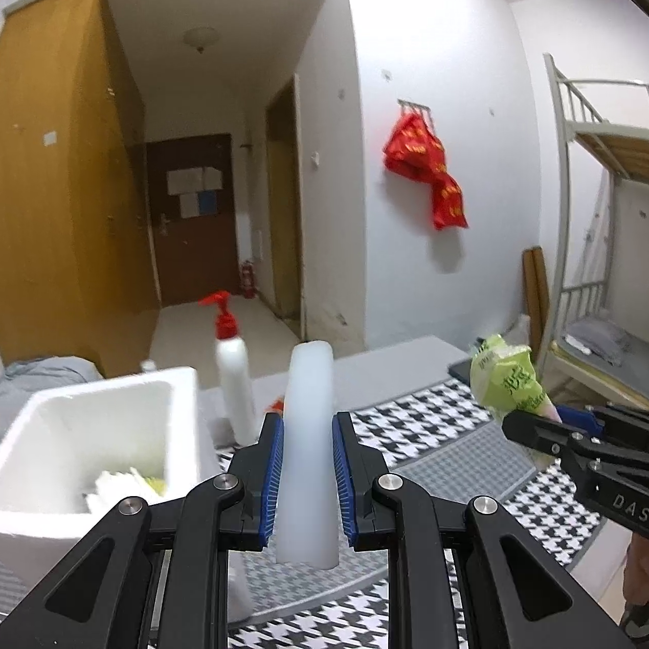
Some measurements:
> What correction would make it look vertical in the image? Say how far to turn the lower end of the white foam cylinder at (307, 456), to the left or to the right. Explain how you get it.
Ends: lower (306, 569); upper (309, 341)
Result: turn it 1° right
